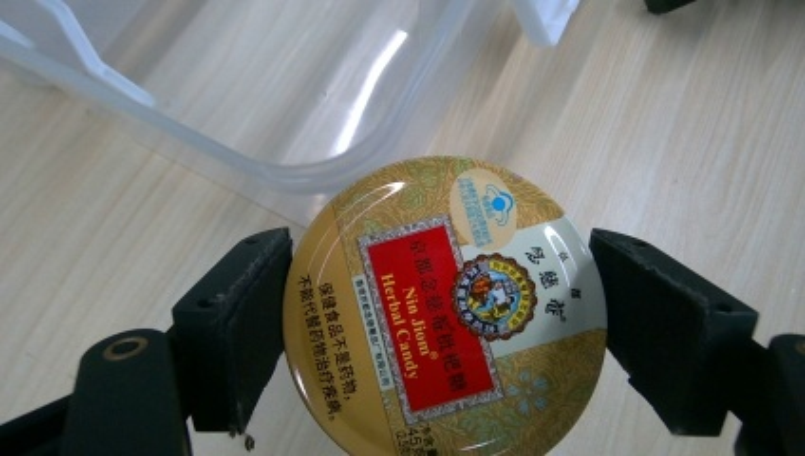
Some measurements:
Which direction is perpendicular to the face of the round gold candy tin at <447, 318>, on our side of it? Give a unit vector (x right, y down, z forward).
x=0.01, y=-0.14, z=-0.99
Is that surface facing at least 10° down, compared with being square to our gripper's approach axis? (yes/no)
No
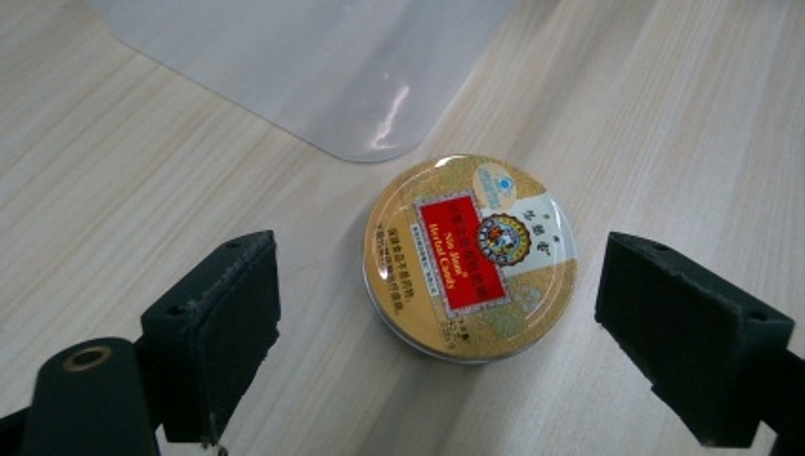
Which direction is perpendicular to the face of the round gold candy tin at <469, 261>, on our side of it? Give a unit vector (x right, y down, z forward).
x=0.02, y=-0.37, z=-0.93
